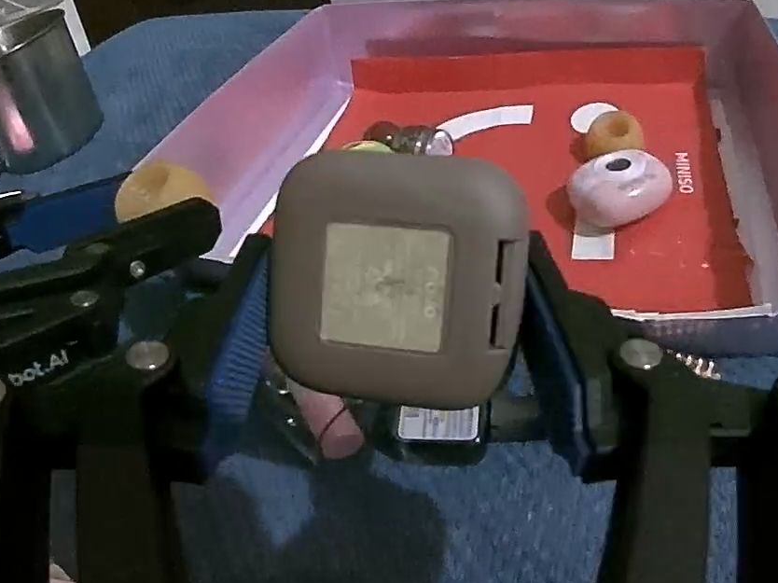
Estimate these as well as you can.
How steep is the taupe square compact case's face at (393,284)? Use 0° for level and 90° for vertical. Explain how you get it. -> Normal (right, down, forward): [-0.21, 0.15, -0.97]
Up: [-0.19, -0.64, -0.74]
Result: 48 deg
